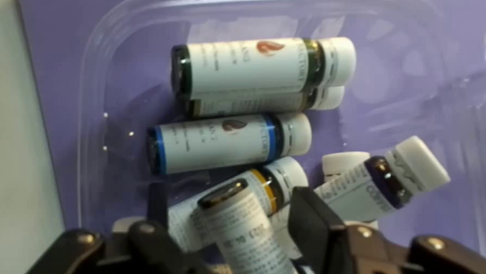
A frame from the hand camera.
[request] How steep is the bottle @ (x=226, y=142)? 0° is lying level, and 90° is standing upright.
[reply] 1 deg
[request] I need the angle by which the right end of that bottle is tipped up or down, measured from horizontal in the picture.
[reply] Up by 6 deg
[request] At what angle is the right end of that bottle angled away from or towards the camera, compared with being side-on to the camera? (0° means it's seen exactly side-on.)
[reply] Away from the camera by 15 deg
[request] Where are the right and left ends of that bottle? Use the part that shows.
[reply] (x=311, y=133) and (x=147, y=151)
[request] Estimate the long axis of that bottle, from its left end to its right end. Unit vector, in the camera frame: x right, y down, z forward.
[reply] [0.95, -0.09, 0.28]
